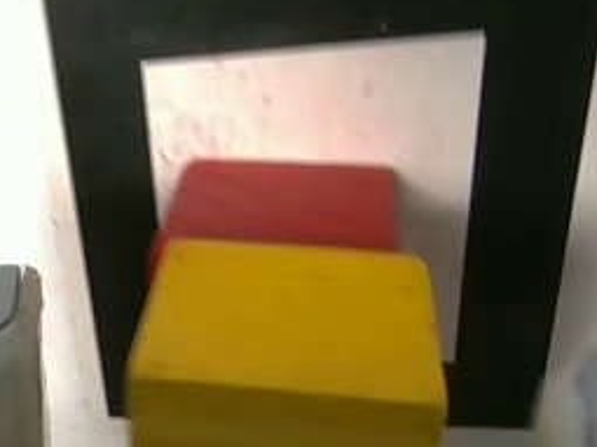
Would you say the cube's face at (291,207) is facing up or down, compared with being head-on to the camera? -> up
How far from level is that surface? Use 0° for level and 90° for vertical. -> 89°
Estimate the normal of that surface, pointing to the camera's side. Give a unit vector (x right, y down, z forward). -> [0.07, -0.90, -0.43]
